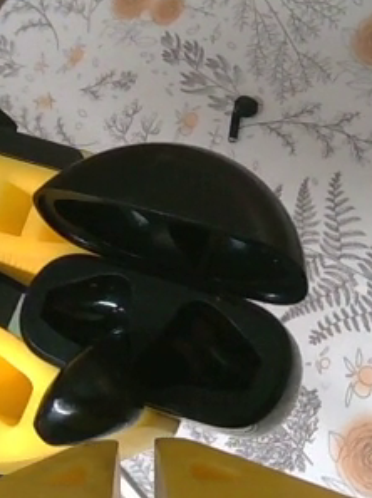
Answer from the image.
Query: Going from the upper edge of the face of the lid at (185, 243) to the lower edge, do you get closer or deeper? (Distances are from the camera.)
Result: Deeper
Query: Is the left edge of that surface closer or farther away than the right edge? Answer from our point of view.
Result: Farther away
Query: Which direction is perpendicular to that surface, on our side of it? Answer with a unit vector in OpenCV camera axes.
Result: (-0.31, 0.82, -0.47)
